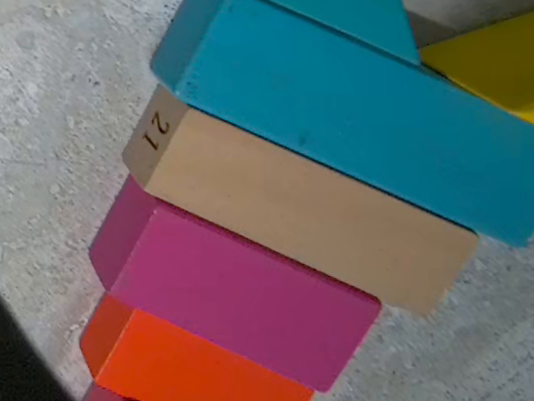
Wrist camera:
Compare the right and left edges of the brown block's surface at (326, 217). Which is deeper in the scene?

right

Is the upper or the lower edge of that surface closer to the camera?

upper

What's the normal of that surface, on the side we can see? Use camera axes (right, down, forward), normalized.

(0.47, 0.51, -0.72)

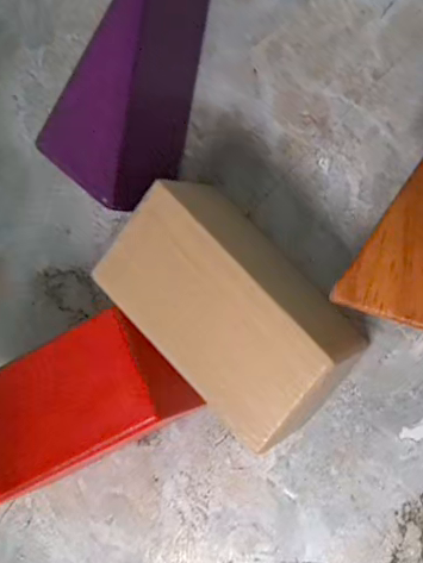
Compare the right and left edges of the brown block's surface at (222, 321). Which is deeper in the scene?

left

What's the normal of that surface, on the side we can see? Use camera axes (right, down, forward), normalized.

(-0.39, 0.06, -0.92)

